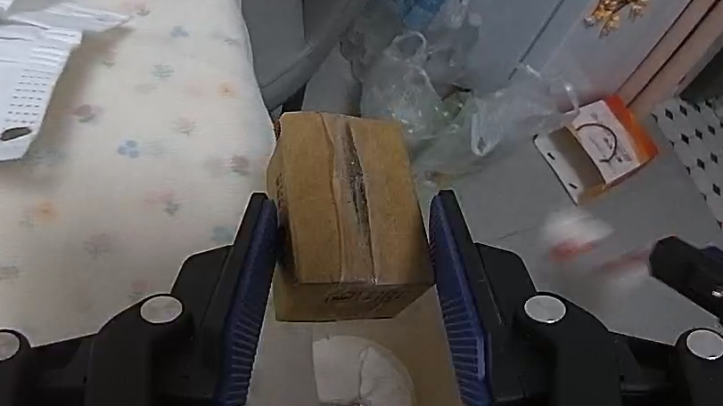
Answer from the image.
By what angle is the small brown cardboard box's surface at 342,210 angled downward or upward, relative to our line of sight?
28 degrees upward.

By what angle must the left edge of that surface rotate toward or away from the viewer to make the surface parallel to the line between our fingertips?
Turn it 11 degrees away from the viewer.

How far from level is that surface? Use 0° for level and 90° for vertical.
5 degrees.

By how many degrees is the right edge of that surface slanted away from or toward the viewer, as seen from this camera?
13 degrees away from the viewer.

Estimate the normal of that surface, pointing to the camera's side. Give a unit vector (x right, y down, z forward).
(0.23, -0.47, -0.85)

